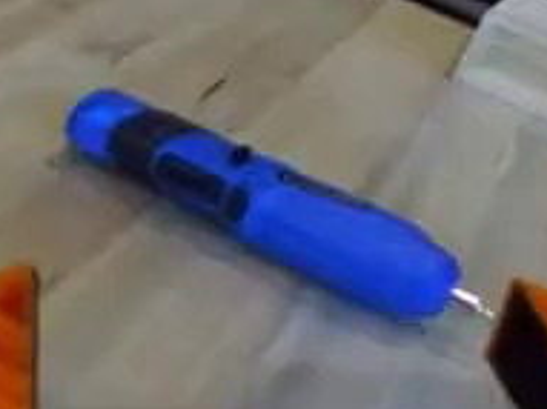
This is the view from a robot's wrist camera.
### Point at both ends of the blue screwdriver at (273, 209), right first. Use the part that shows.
(489, 319) and (74, 107)

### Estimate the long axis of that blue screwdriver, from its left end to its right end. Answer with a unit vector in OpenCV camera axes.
[0.87, 0.46, -0.17]

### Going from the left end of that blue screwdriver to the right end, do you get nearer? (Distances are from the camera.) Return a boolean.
True

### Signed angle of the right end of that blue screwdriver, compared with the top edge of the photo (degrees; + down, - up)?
27

